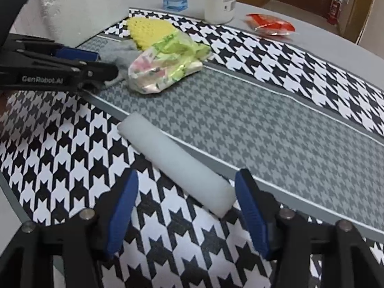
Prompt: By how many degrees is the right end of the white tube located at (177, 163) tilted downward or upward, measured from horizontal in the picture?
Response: 40 degrees down

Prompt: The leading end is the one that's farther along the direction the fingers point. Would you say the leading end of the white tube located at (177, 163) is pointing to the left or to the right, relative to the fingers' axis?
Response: left

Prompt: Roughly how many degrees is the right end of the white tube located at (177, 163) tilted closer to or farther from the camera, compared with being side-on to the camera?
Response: 28 degrees closer

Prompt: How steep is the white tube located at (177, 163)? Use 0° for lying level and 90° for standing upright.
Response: 3 degrees

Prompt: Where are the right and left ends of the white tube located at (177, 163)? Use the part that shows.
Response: (231, 206) and (124, 118)

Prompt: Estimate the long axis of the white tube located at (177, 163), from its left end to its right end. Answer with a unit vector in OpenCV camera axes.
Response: (0.73, 0.54, -0.43)

